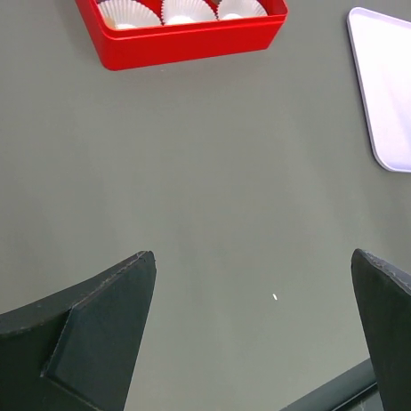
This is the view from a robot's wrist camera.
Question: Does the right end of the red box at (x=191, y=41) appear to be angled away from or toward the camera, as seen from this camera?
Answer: away from the camera

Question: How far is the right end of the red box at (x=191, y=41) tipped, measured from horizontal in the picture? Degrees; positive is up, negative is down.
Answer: 7

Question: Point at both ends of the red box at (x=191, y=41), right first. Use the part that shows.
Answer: (x=288, y=30) and (x=89, y=54)

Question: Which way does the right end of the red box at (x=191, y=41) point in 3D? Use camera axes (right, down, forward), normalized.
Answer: (0.88, -0.32, 0.35)

